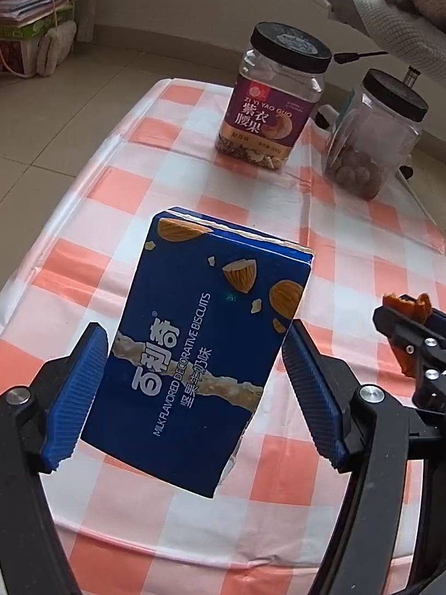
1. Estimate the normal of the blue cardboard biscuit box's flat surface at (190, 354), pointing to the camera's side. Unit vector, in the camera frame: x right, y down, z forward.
[-0.10, 0.06, -0.99]
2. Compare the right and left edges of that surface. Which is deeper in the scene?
the left edge
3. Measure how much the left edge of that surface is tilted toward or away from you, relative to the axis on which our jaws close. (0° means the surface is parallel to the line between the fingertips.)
11° away from me
